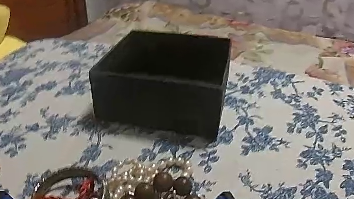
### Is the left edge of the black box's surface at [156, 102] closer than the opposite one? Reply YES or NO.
NO

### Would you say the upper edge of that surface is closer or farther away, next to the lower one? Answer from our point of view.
closer

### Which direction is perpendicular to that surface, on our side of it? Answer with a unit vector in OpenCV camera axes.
x=-0.23, y=0.52, z=-0.82

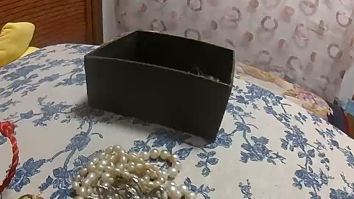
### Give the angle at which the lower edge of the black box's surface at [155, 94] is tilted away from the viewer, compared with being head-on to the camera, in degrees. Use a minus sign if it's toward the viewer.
28

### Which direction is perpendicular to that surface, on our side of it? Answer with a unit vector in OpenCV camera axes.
x=-0.25, y=0.45, z=-0.85

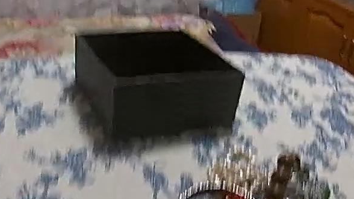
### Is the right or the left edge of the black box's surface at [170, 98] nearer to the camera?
left

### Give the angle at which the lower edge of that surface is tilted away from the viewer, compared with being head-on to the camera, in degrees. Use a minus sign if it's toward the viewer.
32

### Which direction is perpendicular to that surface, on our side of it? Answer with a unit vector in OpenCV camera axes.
x=0.44, y=0.48, z=-0.76

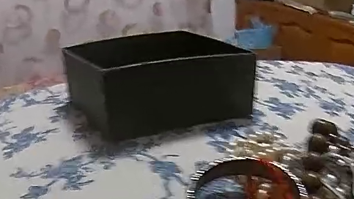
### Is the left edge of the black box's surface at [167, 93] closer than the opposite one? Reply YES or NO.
YES

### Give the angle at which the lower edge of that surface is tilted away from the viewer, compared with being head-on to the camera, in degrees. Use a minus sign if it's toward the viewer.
20

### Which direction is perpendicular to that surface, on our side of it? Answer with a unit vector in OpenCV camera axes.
x=0.45, y=0.32, z=-0.83

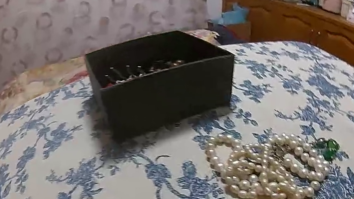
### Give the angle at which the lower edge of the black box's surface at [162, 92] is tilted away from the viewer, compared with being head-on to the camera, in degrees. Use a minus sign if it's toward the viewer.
27

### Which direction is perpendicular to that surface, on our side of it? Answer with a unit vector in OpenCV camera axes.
x=0.44, y=0.44, z=-0.78

